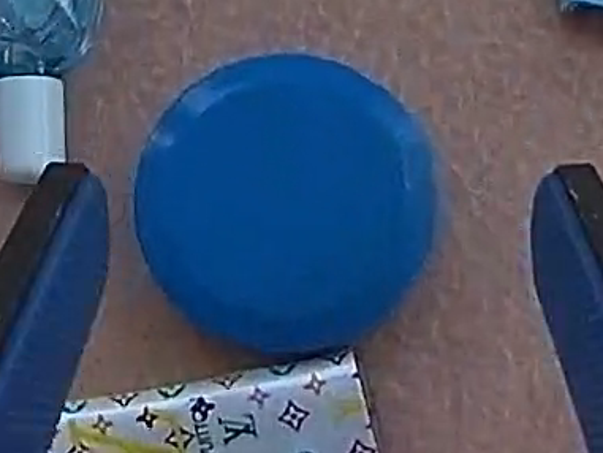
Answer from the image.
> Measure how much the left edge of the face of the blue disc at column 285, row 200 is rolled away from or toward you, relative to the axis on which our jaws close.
Away by 2 degrees.
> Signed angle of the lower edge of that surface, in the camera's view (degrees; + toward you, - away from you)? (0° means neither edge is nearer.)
7
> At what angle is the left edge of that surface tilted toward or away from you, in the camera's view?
Away by 4 degrees.
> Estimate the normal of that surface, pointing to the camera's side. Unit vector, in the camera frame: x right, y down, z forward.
[-0.05, -0.09, -0.99]
